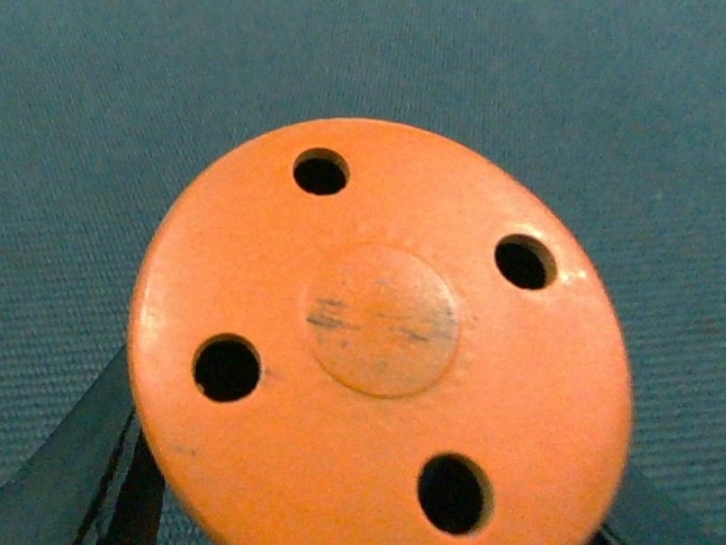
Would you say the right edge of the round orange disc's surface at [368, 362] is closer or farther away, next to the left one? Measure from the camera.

farther away

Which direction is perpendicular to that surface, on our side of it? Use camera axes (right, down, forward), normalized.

(0.19, -0.23, -0.95)

